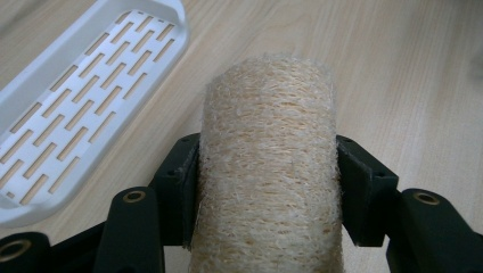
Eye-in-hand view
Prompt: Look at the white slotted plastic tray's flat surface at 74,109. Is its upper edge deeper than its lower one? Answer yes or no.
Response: yes

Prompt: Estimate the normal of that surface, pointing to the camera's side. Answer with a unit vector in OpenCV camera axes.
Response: x=0.01, y=-0.38, z=-0.93

